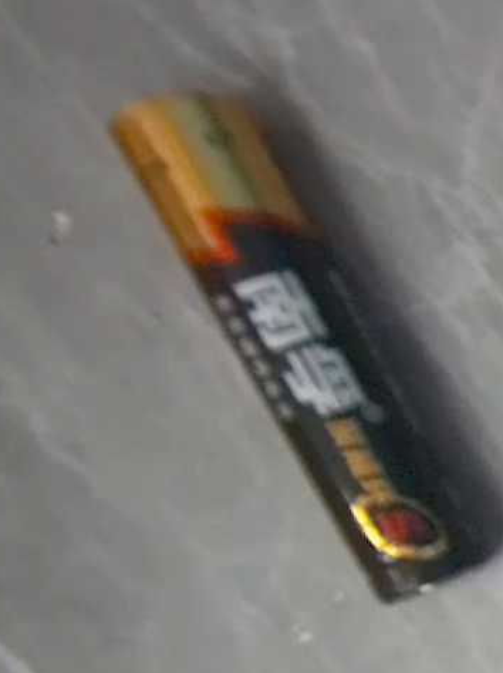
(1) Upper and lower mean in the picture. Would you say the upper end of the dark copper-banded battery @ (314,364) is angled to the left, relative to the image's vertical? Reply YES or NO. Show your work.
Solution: Ends: upper (168,94); lower (433,586)
Result: YES
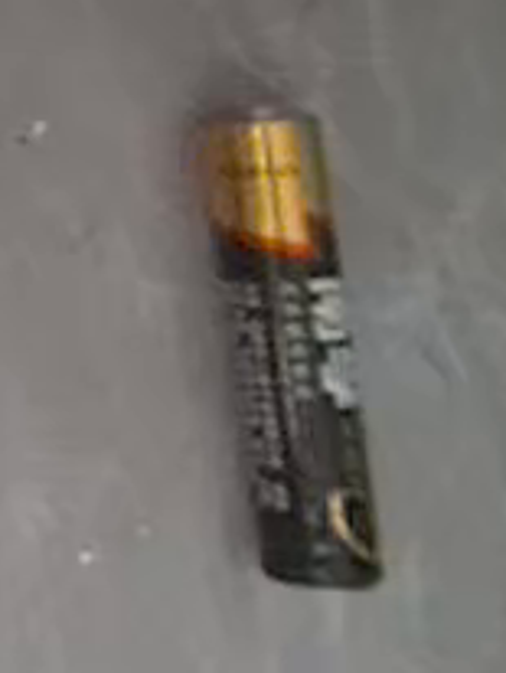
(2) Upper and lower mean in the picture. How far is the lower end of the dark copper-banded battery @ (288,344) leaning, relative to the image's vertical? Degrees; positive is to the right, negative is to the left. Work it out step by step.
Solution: Ends: lower (322,584); upper (255,114)
Result: 8
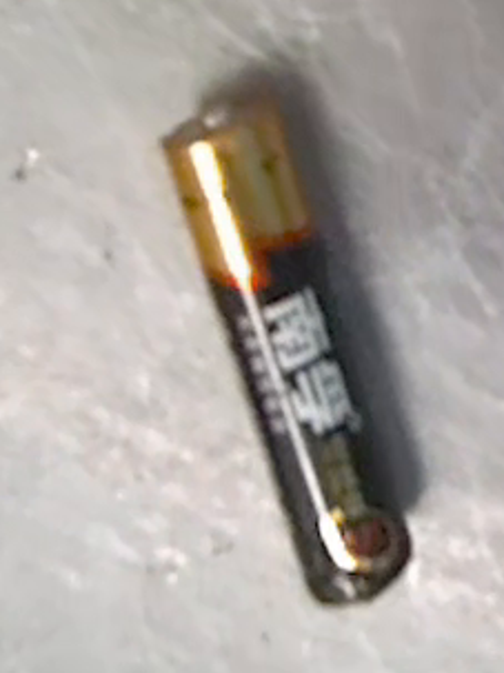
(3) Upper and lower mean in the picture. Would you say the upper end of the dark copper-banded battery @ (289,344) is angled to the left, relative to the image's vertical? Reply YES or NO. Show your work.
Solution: Ends: upper (223,100); lower (358,600)
Result: YES
